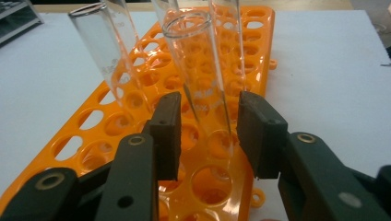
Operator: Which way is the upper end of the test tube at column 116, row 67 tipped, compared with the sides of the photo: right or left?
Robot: Left
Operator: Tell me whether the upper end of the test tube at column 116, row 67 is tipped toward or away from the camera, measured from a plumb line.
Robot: Toward the camera
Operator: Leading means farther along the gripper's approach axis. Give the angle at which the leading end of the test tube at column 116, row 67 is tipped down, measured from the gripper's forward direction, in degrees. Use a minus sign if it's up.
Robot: 52
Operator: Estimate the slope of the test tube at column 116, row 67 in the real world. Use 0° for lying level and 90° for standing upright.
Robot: 82°
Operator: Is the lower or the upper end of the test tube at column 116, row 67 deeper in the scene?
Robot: The lower end
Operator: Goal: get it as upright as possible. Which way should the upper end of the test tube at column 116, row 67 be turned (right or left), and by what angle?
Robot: Turn it 1° left
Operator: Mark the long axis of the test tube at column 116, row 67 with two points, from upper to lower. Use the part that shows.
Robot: column 86, row 6 and column 142, row 118
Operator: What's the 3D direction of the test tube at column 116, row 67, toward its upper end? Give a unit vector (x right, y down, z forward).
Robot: [-0.05, -0.57, -0.82]
